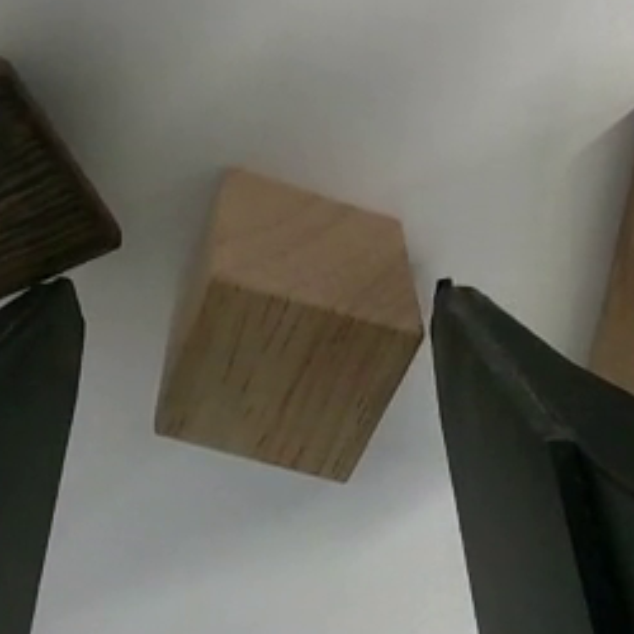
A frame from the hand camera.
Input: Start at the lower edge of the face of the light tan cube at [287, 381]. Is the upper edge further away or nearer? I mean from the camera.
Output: Nearer.
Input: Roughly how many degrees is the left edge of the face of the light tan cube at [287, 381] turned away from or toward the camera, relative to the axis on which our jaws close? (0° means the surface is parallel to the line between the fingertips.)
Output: 0°.
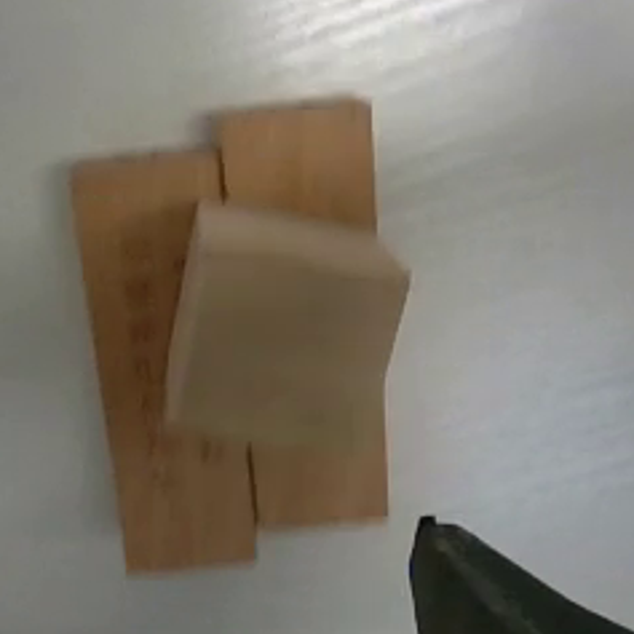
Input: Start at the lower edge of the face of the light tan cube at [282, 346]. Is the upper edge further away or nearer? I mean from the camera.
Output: Nearer.
